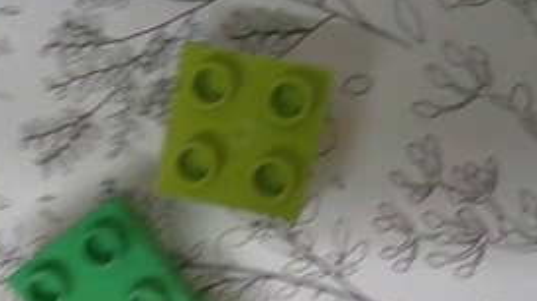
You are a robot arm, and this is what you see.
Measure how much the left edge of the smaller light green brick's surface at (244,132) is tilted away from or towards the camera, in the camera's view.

away from the camera by 3°

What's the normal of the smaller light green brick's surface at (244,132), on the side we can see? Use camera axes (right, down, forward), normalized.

[-0.02, 0.01, -1.00]

